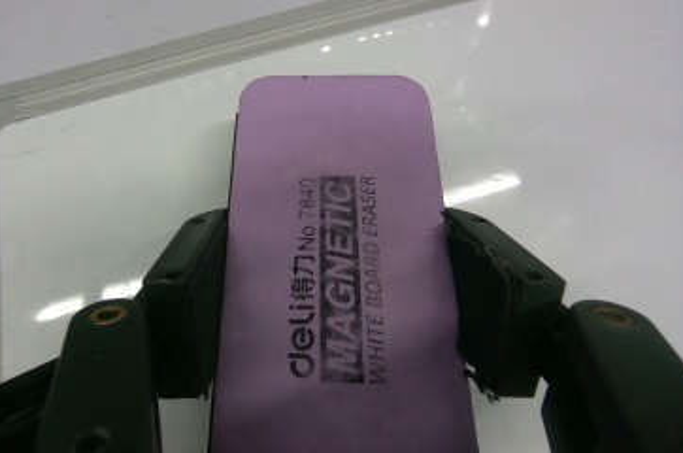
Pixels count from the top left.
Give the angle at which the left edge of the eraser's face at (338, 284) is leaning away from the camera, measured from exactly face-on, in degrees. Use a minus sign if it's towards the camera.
-6
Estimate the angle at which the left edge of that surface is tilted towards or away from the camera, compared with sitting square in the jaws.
0°
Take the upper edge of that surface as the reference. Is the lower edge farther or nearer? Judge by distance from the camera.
Nearer
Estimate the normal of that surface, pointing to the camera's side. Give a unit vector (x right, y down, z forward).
[0.10, -0.38, -0.92]
